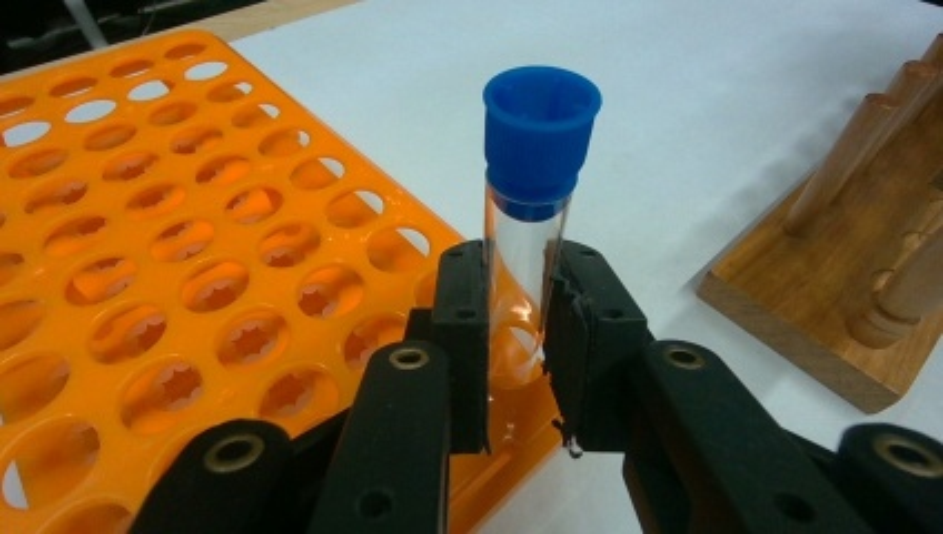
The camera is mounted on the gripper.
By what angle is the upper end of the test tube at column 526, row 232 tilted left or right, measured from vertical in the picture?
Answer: 6 deg right
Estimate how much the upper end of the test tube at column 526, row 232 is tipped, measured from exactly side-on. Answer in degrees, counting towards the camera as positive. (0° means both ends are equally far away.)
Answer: 47
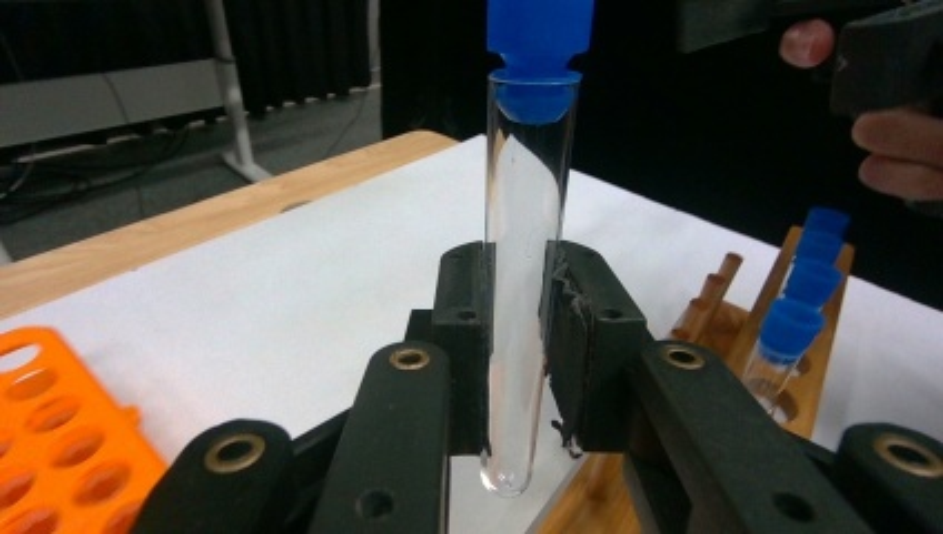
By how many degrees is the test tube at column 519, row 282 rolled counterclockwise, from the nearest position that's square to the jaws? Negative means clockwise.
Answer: 0
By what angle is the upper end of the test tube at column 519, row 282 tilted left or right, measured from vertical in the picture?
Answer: 3 deg right
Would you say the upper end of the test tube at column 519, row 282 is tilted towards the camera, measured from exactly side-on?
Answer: yes
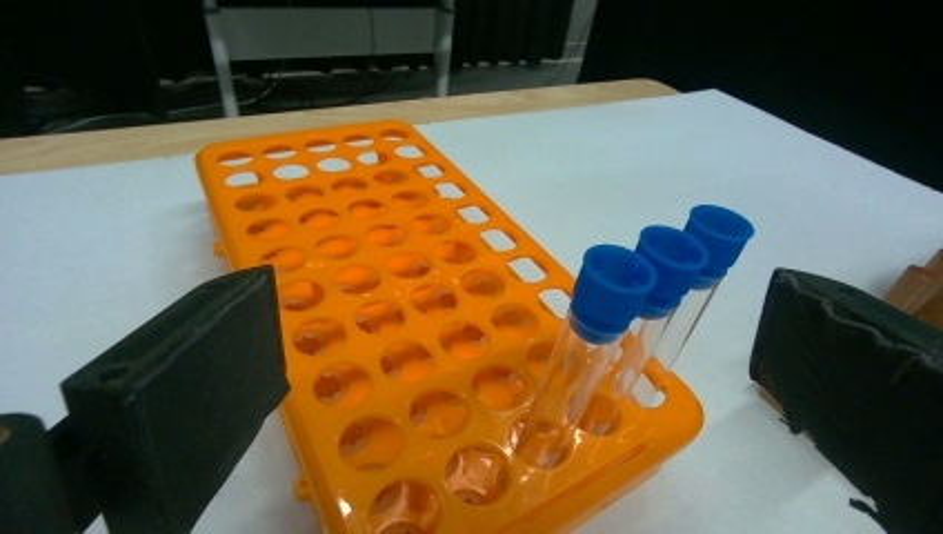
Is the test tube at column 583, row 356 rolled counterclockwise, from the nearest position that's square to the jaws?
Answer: no
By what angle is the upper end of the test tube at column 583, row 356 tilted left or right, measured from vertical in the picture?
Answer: 24 deg right
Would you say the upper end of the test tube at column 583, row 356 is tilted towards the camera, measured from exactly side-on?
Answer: yes
